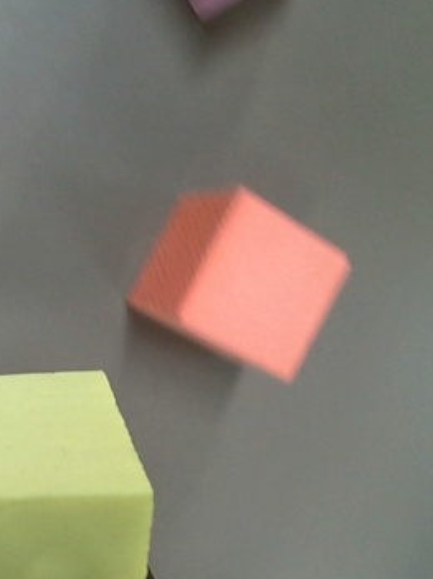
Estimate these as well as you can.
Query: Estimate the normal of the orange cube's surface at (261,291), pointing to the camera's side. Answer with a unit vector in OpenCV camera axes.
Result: [0.45, 0.08, -0.89]
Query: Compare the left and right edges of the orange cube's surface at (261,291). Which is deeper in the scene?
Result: Right.
